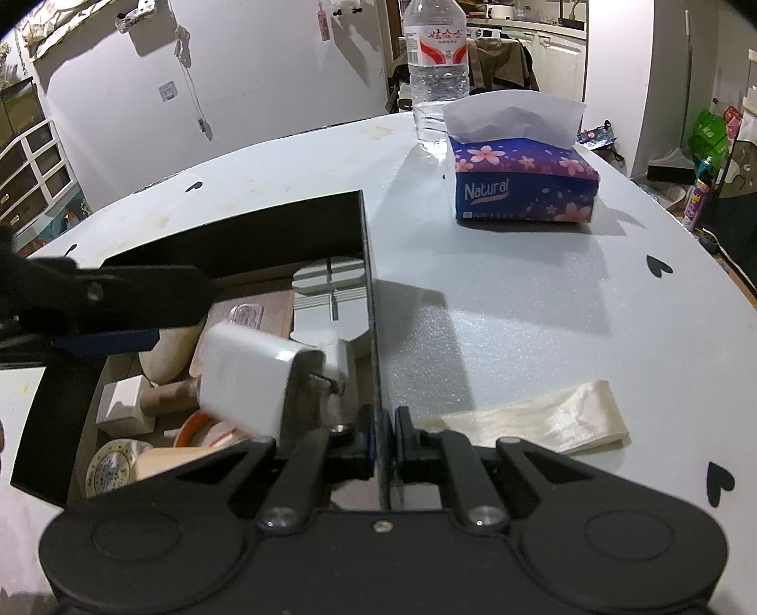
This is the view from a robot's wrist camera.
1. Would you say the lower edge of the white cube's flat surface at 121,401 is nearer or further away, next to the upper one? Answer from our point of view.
Nearer
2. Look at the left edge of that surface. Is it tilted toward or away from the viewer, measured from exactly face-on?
Away from the viewer
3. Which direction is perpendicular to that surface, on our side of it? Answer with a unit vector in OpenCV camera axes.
[-0.12, -0.67, -0.73]
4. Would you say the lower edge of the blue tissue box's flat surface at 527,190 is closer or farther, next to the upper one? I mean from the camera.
Farther
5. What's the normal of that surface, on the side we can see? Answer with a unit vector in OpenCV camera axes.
[-0.09, 0.71, -0.70]
